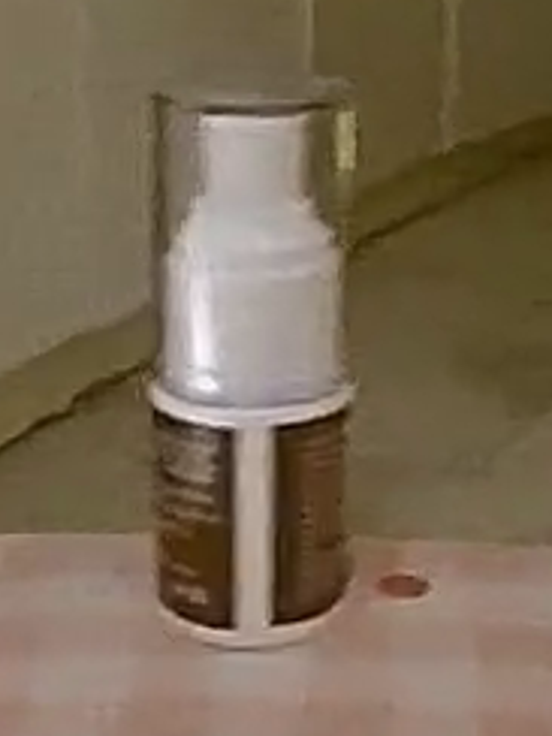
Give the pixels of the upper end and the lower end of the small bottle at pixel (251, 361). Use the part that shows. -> (255, 82) and (248, 643)
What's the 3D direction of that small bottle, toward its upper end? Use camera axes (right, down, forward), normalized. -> [0.01, -0.99, -0.15]
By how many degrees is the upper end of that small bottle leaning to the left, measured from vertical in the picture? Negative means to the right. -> -1
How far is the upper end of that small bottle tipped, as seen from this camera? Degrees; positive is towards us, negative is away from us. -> 9
